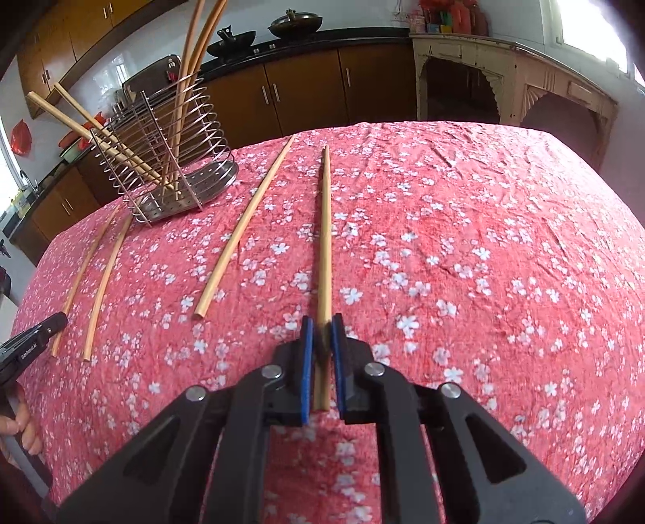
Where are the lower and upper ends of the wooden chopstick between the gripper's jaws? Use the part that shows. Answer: [322, 410] and [326, 145]
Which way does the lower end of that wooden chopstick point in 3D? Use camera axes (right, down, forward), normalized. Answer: (-0.02, 0.76, -0.65)
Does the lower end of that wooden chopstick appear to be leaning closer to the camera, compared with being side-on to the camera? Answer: yes
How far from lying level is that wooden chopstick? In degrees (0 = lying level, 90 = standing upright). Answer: 1°
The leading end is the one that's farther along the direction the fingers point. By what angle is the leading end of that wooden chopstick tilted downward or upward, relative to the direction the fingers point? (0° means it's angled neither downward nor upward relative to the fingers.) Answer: upward by 35°
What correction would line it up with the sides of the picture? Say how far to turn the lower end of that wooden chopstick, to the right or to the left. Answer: turn it to the right by 1°
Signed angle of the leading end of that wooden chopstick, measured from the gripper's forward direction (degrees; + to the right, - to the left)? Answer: 2
